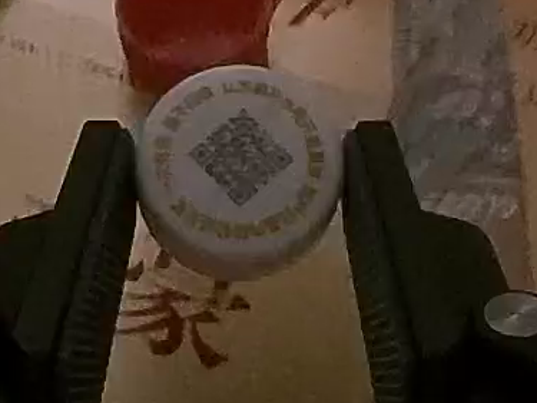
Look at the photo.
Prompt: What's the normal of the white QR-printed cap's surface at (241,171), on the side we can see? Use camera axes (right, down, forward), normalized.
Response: x=0.02, y=-0.28, z=-0.96

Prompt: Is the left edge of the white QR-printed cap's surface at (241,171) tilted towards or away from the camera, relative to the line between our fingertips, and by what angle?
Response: 0°

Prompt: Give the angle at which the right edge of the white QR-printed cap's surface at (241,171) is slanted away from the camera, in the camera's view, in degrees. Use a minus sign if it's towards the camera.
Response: 0

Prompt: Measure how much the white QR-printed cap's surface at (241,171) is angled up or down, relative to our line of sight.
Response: up by 18°

